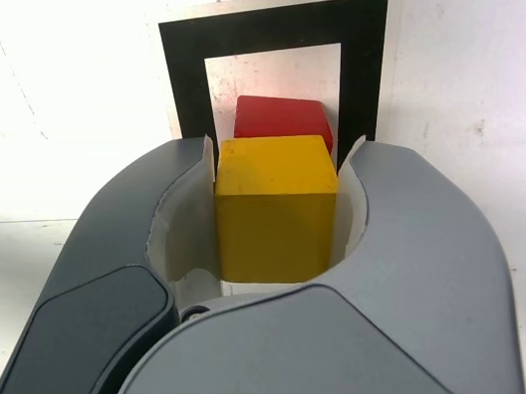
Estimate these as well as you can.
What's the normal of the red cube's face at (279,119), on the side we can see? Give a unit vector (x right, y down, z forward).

x=0.08, y=-0.77, z=-0.63

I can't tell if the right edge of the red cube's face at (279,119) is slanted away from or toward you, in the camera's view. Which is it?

Away from me.

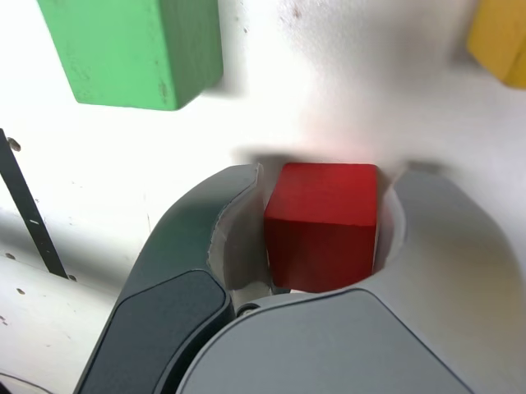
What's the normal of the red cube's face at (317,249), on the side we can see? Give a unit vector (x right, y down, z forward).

x=-0.27, y=0.53, z=-0.80

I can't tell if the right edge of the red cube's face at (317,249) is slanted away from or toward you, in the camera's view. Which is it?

Toward me.

